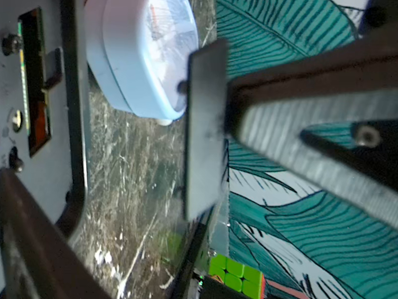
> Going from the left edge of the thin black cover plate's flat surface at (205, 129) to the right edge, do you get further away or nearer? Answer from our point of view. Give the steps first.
Normal (right, down, forward): [0.80, 0.42, -0.42]
Result: Further away.
